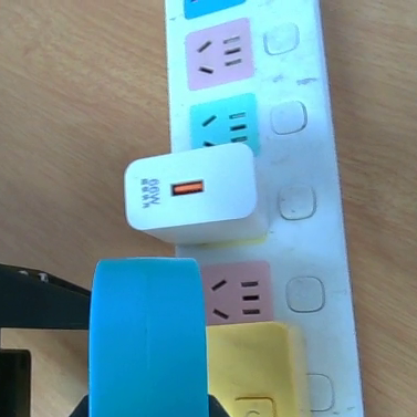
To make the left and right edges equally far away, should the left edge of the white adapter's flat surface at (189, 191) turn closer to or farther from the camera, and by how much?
turn it closer to the camera by 16°

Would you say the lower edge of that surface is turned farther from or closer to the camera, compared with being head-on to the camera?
closer to the camera

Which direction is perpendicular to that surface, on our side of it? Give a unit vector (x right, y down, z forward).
(-0.22, -0.23, -0.95)

